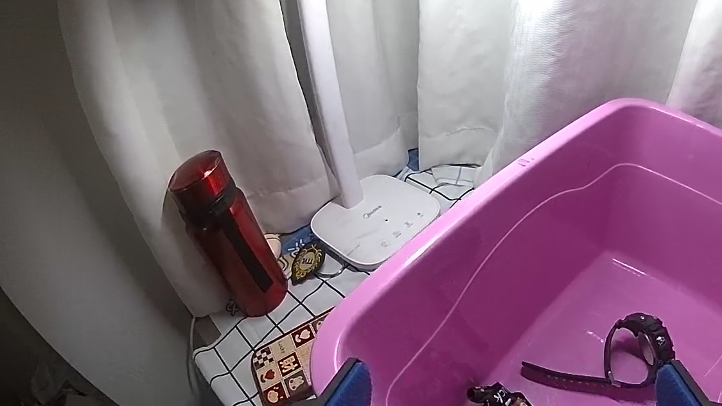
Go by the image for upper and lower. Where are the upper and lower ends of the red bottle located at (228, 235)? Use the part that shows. (190, 157) and (273, 310)
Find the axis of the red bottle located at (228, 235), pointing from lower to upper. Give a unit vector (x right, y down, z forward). [-0.28, -0.81, -0.51]
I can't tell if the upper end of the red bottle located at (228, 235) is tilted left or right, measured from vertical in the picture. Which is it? Left.
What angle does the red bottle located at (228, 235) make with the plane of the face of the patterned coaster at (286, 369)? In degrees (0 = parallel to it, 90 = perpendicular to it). 83 deg.
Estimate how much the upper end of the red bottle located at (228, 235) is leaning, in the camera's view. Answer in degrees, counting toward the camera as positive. 28
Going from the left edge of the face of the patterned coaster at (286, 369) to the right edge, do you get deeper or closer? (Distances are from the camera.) Closer.
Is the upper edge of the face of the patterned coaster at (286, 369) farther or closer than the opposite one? Farther.
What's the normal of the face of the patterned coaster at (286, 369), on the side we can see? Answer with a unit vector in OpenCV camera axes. [-0.22, -0.76, -0.61]
